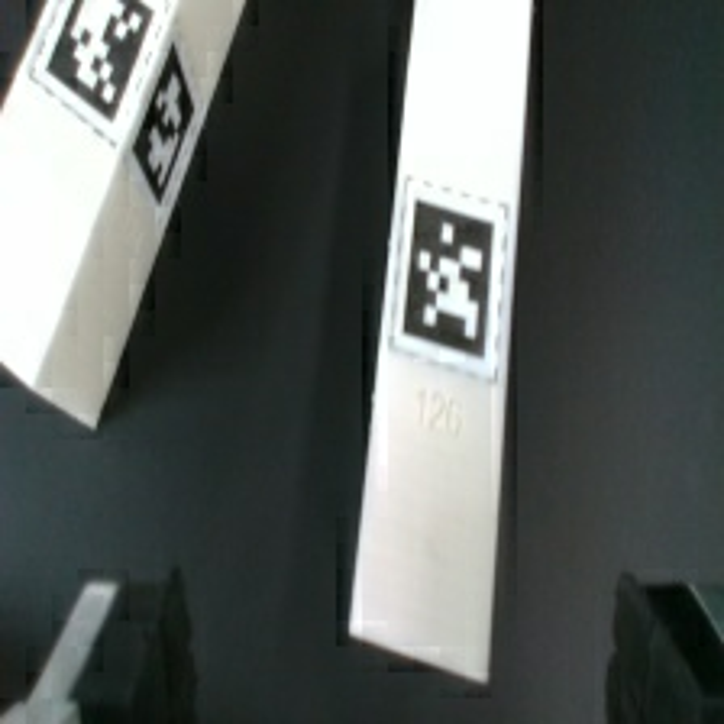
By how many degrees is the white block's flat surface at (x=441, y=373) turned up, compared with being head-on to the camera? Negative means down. 15
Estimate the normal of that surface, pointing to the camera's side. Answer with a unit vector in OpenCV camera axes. x=0.01, y=-0.27, z=-0.96
